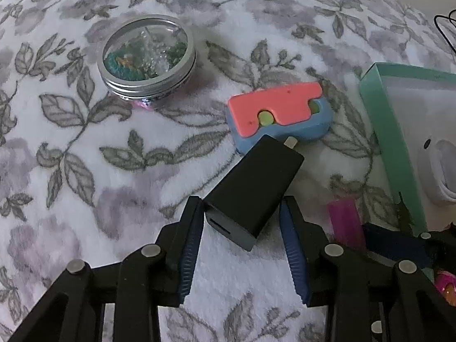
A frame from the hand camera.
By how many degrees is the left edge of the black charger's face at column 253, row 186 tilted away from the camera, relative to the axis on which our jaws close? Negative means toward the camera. -5
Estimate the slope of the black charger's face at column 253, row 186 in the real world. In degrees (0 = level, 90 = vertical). 15 deg
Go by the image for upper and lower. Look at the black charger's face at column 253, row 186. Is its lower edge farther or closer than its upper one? closer
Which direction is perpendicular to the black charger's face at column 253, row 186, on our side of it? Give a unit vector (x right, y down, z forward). x=0.06, y=-0.53, z=-0.85
